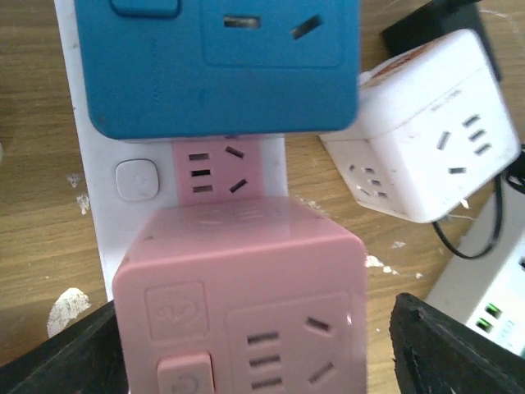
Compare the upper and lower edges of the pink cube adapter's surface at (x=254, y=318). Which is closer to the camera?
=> the upper edge
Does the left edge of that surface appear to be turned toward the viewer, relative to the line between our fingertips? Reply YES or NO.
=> YES
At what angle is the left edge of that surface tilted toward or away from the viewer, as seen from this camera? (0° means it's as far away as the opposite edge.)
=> toward the viewer by 12 deg
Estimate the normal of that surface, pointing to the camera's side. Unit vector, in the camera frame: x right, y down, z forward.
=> x=0.21, y=0.13, z=-0.97
